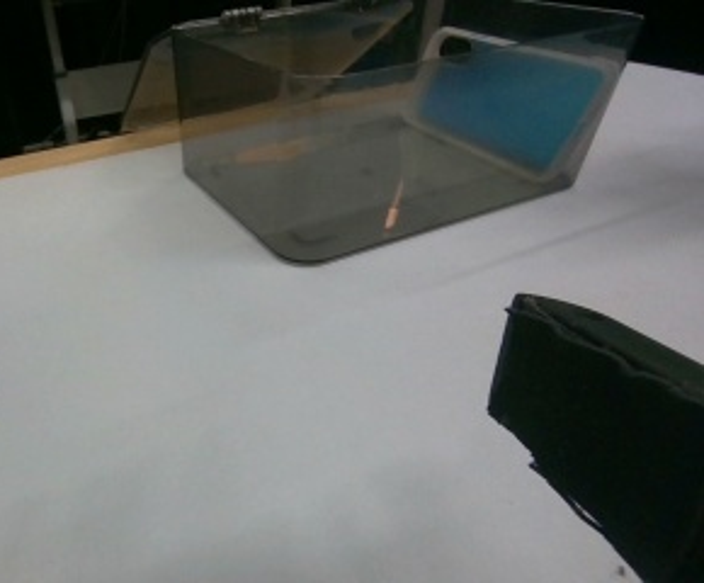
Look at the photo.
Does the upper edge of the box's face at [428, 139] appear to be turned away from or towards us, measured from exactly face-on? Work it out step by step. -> Normal (right, down, forward): (0.60, 0.54, -0.60)
Result: towards
